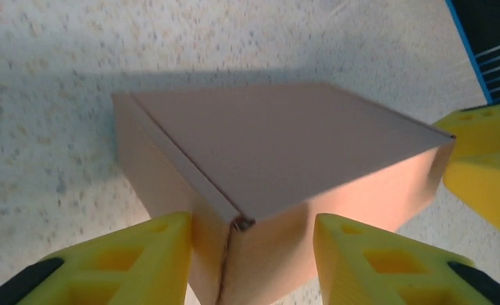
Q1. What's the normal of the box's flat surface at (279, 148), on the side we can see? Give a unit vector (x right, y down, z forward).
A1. x=0.16, y=-0.86, z=-0.49

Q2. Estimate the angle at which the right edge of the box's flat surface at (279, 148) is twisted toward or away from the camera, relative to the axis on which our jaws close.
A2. away from the camera by 9 degrees

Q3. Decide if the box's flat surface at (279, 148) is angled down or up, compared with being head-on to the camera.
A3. up

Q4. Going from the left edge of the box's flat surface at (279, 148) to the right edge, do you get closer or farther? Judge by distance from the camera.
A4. farther

